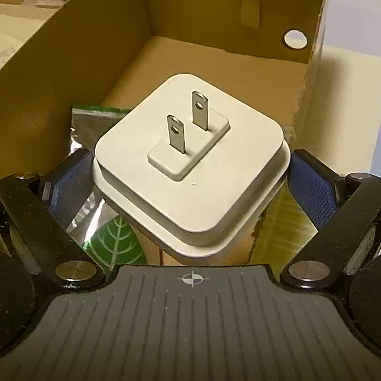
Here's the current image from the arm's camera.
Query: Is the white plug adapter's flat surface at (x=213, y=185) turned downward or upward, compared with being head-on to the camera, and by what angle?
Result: up by 26°
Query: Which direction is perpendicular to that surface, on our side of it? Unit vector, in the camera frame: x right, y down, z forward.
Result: (-0.09, -0.43, -0.90)
